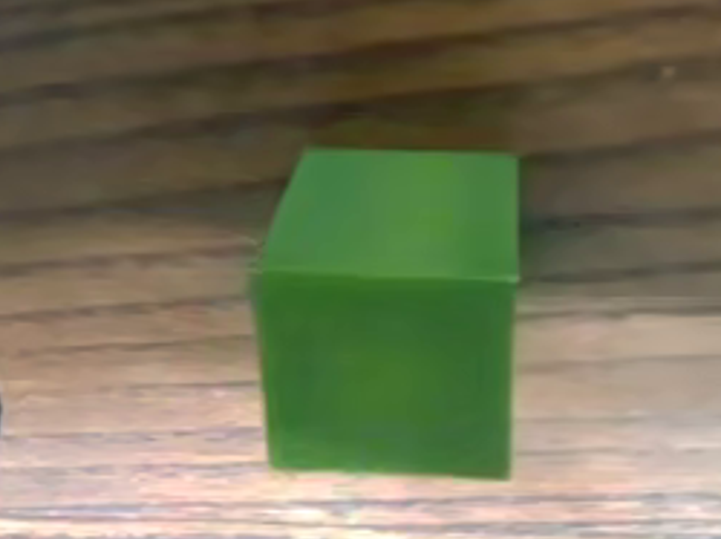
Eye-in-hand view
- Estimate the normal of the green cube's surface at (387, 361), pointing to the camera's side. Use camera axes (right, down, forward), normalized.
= [-0.14, 0.51, -0.85]
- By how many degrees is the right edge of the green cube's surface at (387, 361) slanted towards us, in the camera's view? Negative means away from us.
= 8
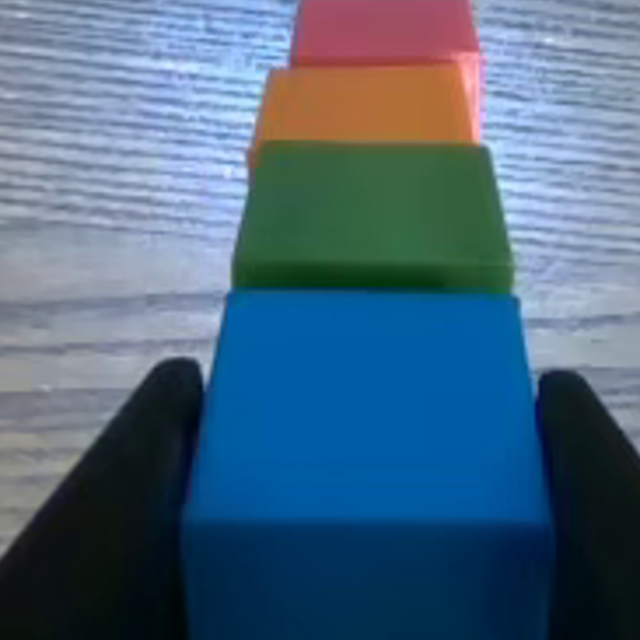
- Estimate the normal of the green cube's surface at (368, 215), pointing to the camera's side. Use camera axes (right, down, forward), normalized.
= [-0.04, -0.80, -0.60]
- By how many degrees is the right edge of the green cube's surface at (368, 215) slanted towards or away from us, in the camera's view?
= 2 degrees towards us.
